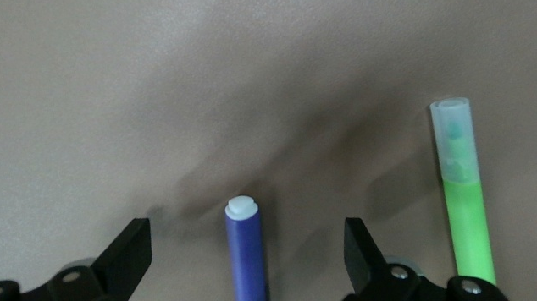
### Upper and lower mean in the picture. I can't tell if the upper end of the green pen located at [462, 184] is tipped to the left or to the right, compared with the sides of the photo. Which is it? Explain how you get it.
Ends: upper [447, 99]; lower [479, 282]
Result: to the left

